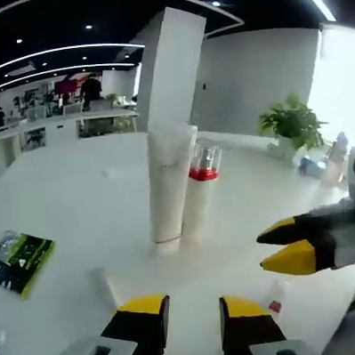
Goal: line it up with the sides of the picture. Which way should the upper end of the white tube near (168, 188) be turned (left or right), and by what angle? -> turn it left by 2 degrees
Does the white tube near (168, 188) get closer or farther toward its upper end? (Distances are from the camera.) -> closer
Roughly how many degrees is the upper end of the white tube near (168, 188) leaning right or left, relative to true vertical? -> left by 1 degree
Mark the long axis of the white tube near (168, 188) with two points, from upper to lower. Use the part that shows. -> (171, 123) and (166, 253)
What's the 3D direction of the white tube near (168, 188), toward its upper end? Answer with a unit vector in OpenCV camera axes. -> x=0.06, y=-0.92, z=-0.40
